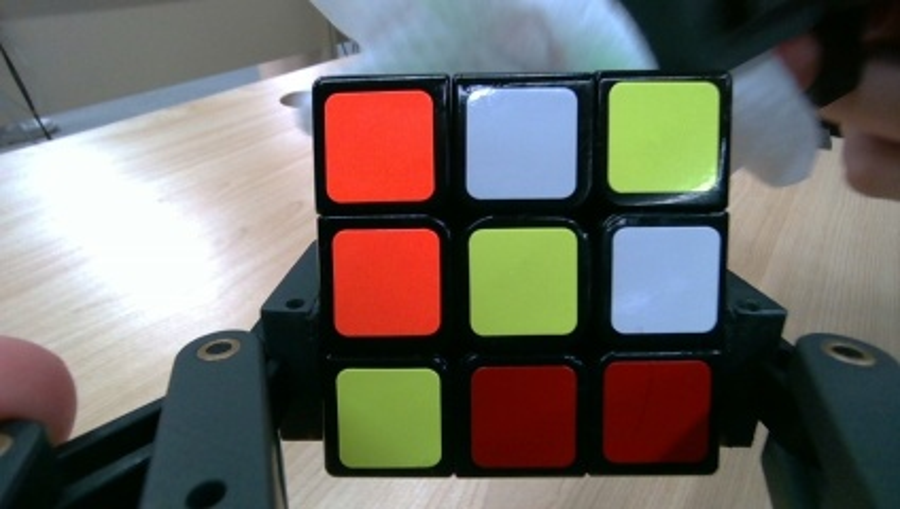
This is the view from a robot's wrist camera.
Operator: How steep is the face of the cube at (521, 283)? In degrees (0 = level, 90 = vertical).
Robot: 62°.
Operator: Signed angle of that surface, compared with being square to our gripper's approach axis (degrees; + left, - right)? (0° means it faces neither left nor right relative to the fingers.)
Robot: 4
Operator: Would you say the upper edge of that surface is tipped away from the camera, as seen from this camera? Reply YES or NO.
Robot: NO
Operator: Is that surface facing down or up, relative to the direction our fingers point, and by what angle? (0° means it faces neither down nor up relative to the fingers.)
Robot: 8° up.
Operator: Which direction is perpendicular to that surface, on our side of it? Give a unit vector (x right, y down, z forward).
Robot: (-0.07, 0.17, -0.98)
